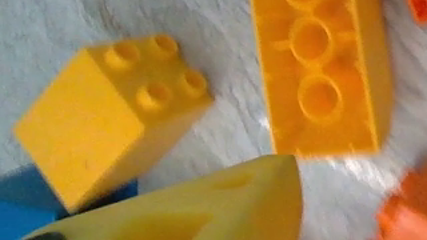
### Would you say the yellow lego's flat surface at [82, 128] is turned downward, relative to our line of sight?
Yes

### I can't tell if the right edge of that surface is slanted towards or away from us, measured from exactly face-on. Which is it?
Towards

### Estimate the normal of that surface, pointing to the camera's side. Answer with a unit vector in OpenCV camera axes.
[-0.59, 0.24, -0.77]

